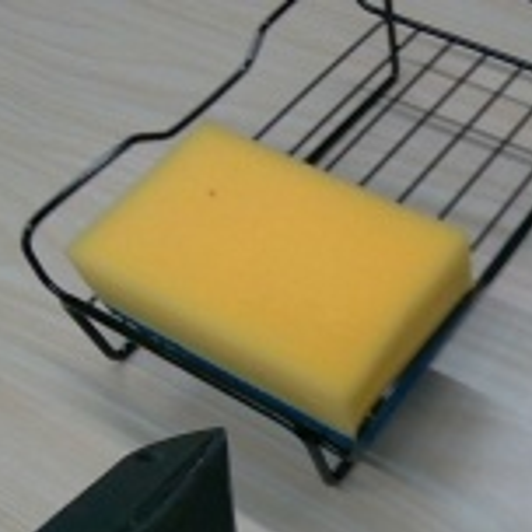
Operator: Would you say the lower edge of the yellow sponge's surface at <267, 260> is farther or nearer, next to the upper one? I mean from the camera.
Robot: nearer
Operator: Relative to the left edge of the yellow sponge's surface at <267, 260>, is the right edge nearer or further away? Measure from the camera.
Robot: nearer
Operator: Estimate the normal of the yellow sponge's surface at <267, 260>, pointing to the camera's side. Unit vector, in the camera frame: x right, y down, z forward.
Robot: (-0.25, -0.61, -0.75)
